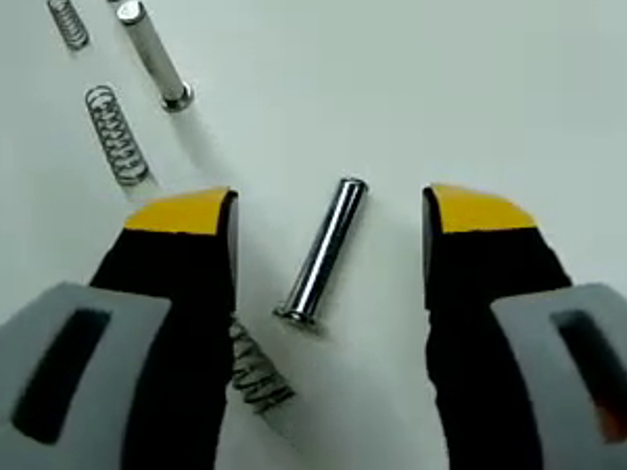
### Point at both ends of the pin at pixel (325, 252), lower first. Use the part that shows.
(293, 324) and (355, 178)

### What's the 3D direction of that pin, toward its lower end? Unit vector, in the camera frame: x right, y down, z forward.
x=-0.37, y=0.88, z=-0.31

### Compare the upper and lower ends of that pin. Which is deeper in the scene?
The upper end.

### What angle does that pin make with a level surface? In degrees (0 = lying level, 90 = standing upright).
4 degrees.

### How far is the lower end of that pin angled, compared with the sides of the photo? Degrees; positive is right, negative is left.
-23

